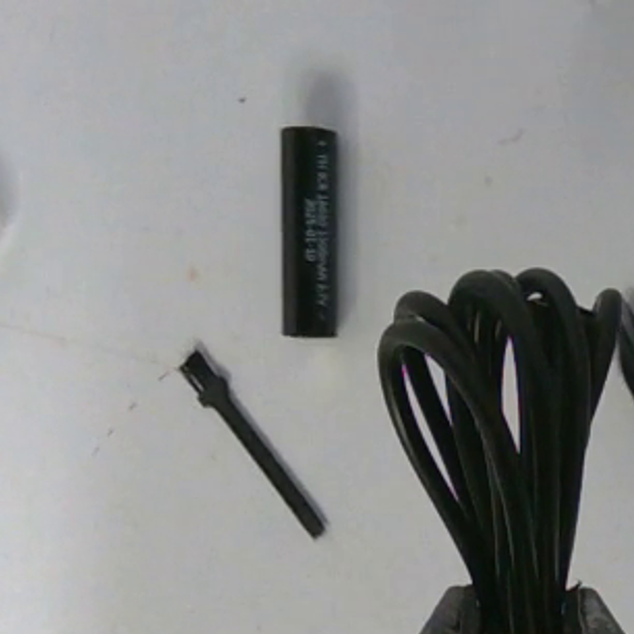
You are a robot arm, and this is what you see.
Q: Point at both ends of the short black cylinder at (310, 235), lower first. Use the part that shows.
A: (310, 337) and (309, 127)
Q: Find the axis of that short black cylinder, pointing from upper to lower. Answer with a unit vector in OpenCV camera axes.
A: [-0.02, 1.00, 0.04]
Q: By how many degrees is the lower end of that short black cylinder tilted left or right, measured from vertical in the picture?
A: 0°.
